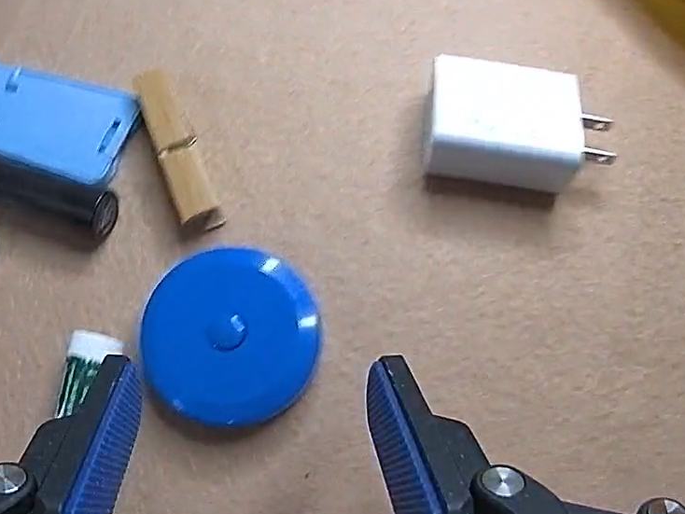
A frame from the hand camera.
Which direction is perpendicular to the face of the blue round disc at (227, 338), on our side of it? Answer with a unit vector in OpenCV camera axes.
x=0.03, y=-0.30, z=-0.95
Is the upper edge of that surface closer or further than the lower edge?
Further
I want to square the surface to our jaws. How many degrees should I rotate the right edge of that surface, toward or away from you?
Turn it away from me by 7 degrees
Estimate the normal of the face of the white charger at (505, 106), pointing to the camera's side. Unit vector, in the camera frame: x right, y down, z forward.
x=-0.01, y=-0.30, z=-0.95
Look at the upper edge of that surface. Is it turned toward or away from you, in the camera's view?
Away
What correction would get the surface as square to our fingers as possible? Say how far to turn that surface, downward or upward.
Turn it down by 36 degrees
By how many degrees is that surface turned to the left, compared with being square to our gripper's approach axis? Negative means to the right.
11
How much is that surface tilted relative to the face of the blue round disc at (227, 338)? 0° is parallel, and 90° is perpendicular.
2 degrees
